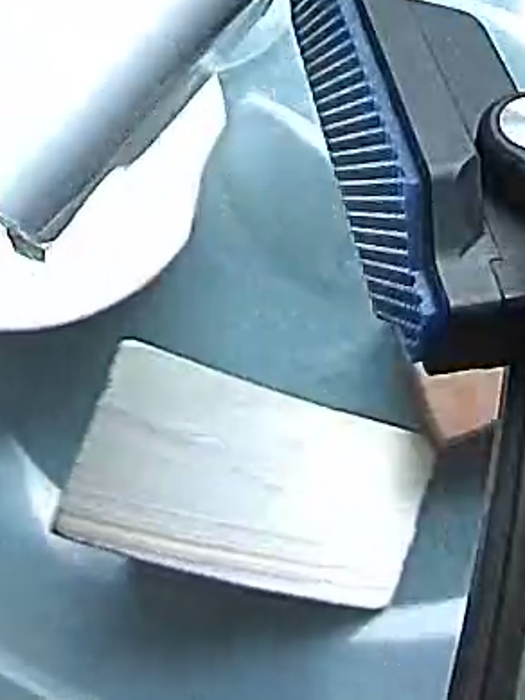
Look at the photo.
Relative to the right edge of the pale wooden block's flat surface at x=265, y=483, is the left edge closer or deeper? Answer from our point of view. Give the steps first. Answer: Normal (right, down, forward): (0.56, -0.07, -0.82)
Result: closer
